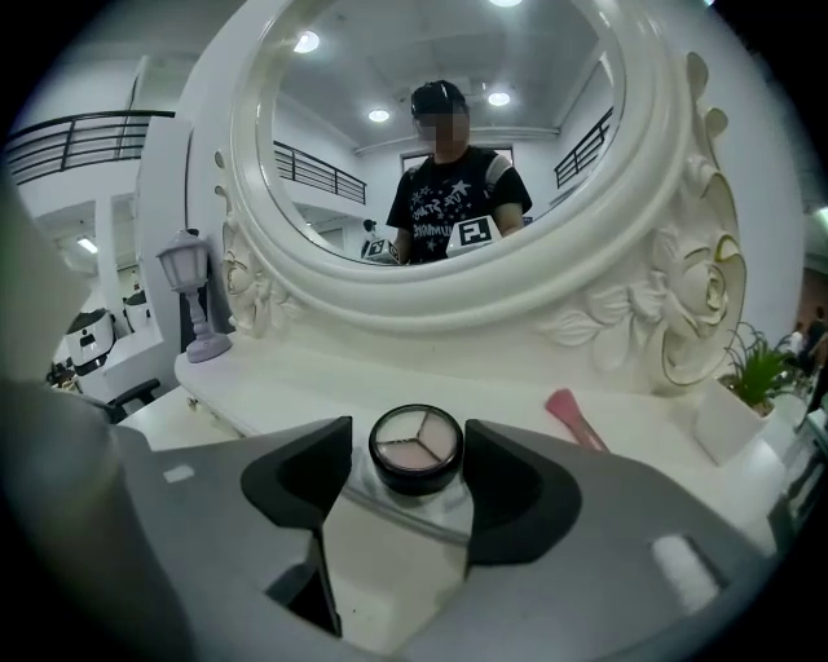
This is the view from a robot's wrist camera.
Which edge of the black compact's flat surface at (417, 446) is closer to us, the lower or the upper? Lower
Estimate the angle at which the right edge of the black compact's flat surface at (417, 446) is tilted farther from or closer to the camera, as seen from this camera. 3° closer
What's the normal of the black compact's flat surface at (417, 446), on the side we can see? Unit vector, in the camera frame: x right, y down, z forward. [-0.06, -0.83, -0.56]
